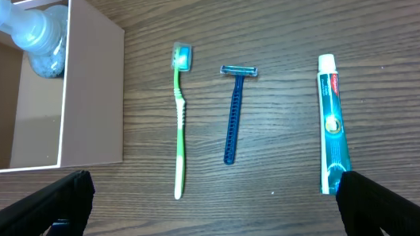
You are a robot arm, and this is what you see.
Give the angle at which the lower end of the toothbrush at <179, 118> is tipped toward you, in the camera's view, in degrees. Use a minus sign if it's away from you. 7
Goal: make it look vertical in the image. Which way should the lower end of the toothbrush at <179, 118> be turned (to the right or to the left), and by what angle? Turn it 1° to the left
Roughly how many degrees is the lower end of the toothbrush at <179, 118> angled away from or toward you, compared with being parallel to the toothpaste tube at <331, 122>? 4° toward me
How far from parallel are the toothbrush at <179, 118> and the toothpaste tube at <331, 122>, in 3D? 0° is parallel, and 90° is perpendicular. 4°
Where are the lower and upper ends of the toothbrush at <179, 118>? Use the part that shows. <181, 199> and <178, 42>
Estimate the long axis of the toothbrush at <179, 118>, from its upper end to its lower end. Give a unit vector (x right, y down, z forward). [0.04, 0.99, -0.12]
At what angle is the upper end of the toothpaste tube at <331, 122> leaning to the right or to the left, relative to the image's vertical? 6° to the left
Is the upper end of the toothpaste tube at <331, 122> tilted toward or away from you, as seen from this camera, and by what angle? 1° away from me
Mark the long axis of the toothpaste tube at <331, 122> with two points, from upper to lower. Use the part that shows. <324, 54> and <338, 194>
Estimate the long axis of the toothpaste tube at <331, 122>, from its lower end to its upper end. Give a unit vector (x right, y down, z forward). [-0.03, -1.00, 0.04]
